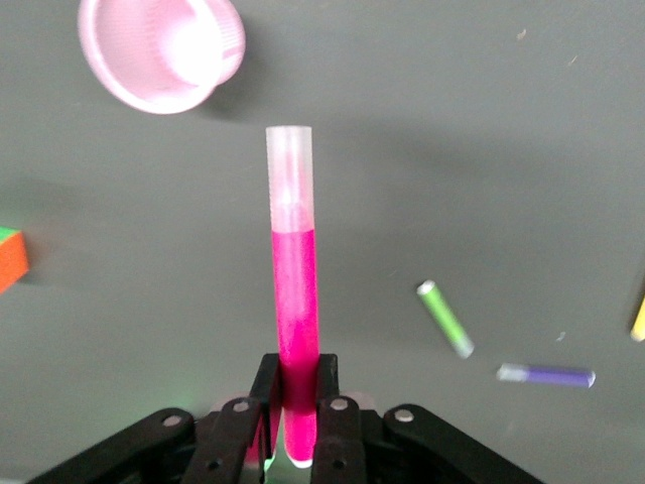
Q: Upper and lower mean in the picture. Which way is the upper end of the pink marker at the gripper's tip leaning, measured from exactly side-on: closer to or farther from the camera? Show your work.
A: Ends: upper <289, 126>; lower <304, 467>
Axis, lower to upper (right, down, forward): x=-0.03, y=-0.98, z=-0.22
Result: closer
